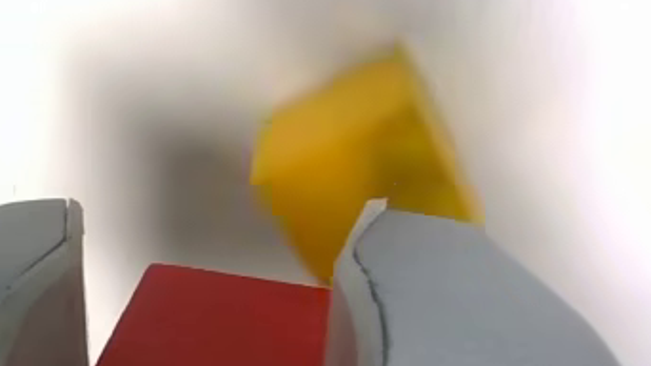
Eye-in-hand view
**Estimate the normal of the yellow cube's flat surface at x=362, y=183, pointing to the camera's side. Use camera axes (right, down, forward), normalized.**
x=-0.01, y=0.42, z=-0.91

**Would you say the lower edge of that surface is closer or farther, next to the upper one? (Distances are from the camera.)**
farther

